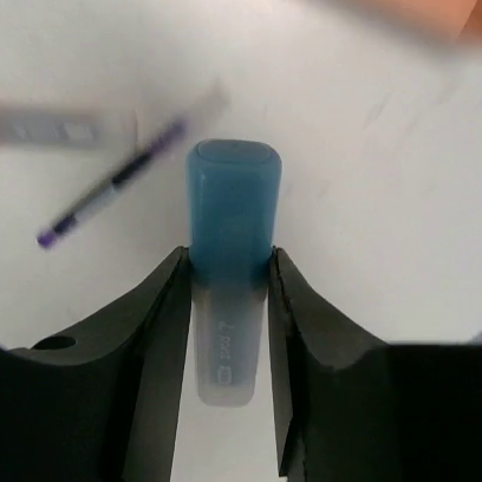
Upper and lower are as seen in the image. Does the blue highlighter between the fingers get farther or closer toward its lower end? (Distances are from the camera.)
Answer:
farther
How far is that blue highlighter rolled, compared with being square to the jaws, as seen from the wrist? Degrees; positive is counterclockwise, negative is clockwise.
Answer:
-3
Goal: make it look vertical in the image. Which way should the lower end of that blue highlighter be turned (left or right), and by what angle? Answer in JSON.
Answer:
{"turn": "right", "degrees": 3}
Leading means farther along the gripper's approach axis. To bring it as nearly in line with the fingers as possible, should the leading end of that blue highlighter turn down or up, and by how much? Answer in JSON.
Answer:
{"turn": "down", "degrees": 70}
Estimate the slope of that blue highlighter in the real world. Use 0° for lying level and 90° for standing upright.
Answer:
9°
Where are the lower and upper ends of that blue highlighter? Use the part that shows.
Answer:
(224, 405) and (236, 140)
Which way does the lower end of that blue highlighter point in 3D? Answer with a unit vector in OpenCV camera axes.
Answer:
x=-0.05, y=0.81, z=0.58
